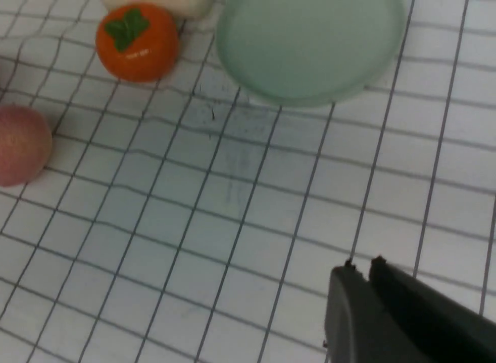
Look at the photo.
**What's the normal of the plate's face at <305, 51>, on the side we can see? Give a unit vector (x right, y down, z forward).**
[-0.13, -0.41, -0.90]

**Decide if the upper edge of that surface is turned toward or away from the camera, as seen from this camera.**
Away from the camera.

